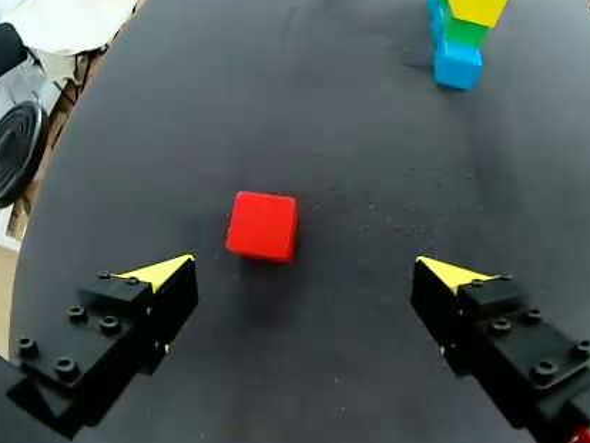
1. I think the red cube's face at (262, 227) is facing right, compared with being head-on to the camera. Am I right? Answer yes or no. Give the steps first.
Normal (right, down, forward): x=-0.07, y=-0.22, z=-0.97
Result: no
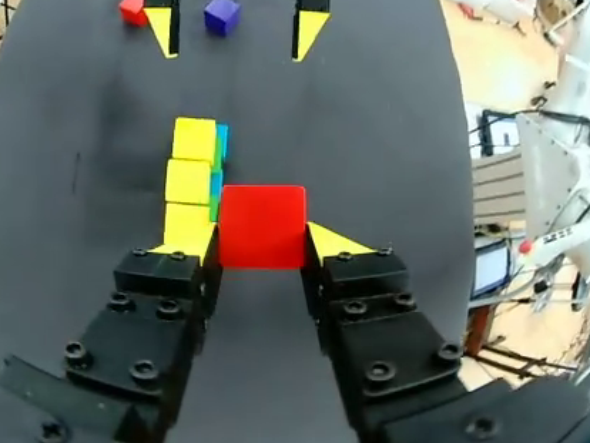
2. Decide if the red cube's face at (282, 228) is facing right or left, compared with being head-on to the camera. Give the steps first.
Normal (right, down, forward): x=0.27, y=-0.08, z=-0.96
Result: right
